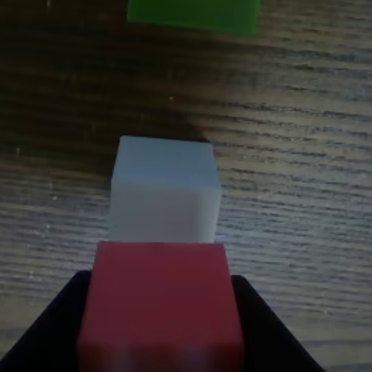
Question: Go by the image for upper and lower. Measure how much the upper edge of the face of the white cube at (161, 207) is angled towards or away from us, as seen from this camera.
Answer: towards us by 27 degrees

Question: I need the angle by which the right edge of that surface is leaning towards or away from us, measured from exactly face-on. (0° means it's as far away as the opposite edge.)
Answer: away from us by 1 degree

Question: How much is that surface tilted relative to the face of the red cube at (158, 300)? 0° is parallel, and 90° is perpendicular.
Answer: 83 degrees

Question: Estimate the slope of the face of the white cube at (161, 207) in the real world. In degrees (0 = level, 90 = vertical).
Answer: 5 degrees

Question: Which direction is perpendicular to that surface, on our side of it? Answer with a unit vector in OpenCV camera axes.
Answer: (0.06, 0.41, -0.91)

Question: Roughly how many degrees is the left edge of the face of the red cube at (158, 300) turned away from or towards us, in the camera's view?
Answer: towards us by 3 degrees

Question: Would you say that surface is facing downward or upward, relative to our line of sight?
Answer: upward

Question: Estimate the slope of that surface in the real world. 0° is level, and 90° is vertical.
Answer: 87 degrees

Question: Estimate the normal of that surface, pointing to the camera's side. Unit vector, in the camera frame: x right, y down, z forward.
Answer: (0.06, -0.85, -0.52)

